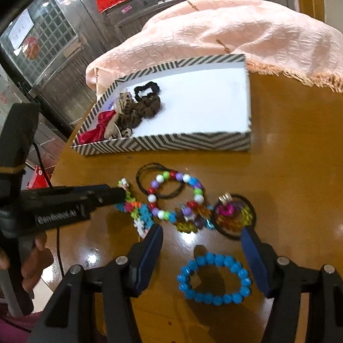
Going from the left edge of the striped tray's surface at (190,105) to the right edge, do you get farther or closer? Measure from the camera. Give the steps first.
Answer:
Normal (right, down, forward): x=-0.37, y=-0.46, z=-0.81
Result: closer
